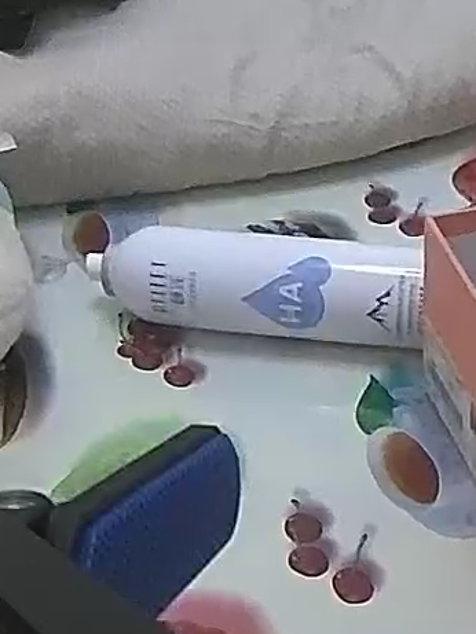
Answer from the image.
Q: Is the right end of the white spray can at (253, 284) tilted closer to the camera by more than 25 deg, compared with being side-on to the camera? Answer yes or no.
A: No
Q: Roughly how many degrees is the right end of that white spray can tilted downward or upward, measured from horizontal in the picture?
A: Down by 6 deg
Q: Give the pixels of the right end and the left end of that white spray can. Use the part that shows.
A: (423, 301) and (85, 265)
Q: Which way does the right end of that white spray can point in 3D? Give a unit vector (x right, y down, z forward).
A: (0.97, 0.10, -0.24)
